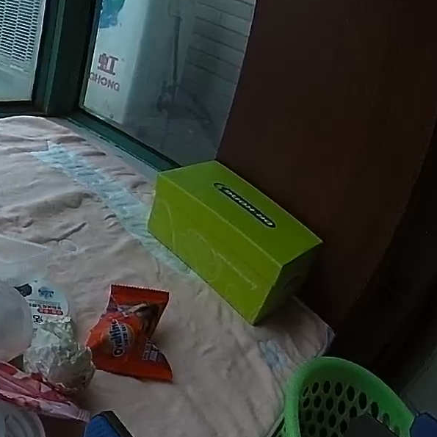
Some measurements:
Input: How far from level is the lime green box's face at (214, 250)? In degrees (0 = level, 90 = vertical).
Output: 84°
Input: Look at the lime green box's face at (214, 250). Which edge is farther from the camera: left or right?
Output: Left
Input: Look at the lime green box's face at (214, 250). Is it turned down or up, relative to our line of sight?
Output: Down
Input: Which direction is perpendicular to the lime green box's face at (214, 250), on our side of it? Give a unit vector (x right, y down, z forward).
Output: x=-0.56, y=0.19, z=-0.80
